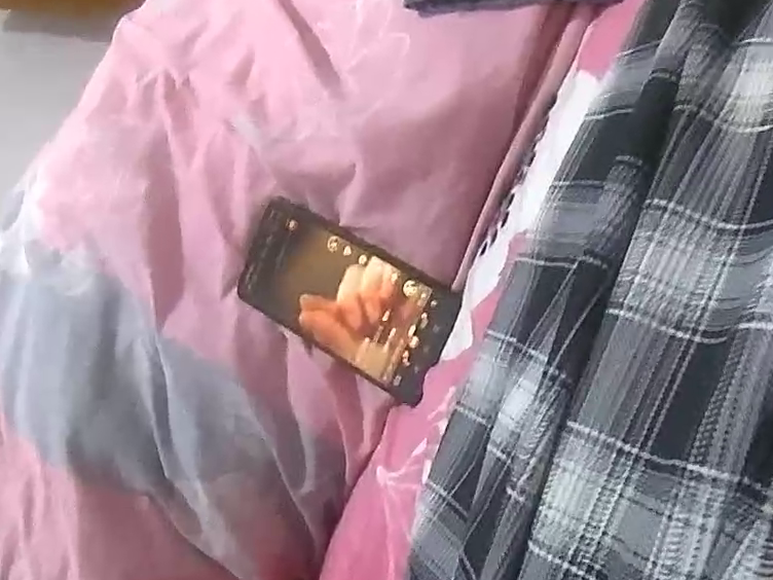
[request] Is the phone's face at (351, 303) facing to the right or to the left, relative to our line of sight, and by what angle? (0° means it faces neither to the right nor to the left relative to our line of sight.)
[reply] Left by 34°.
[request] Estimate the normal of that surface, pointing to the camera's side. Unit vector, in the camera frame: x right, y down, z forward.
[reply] x=-0.53, y=0.05, z=-0.85
